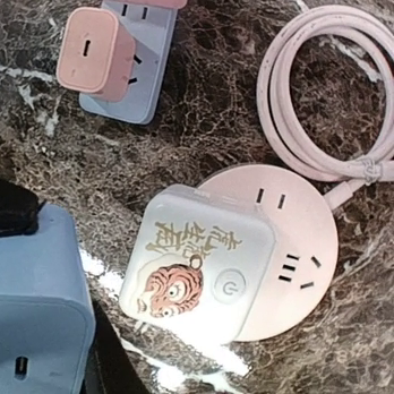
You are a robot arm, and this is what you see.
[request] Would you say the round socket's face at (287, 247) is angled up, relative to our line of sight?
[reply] no
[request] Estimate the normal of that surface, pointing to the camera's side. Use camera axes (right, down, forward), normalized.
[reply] (-0.04, 0.10, -0.99)
